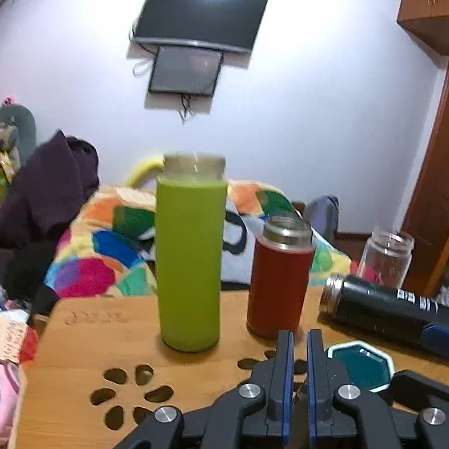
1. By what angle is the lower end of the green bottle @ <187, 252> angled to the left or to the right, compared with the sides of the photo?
left by 1°
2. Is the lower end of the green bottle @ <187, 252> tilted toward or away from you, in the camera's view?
away
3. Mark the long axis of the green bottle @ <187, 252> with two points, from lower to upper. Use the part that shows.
<190, 351> and <194, 153>
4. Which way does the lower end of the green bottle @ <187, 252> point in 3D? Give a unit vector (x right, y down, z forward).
[-0.09, 0.95, 0.29]
